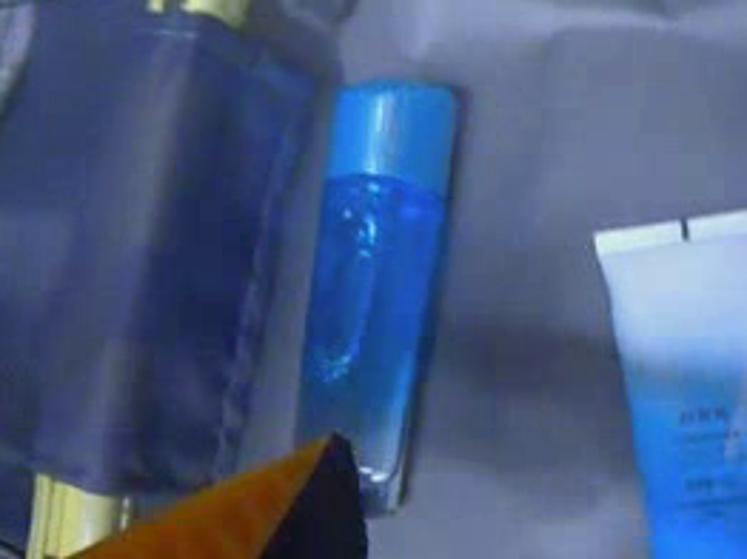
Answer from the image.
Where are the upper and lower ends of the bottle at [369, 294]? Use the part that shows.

[389, 80] and [357, 507]

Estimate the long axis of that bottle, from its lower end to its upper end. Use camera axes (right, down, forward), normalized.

(0.08, -0.99, 0.10)

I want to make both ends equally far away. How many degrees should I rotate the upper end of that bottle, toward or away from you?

Turn it toward me by 5 degrees

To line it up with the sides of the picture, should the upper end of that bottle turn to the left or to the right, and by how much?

Turn it to the left by 4 degrees

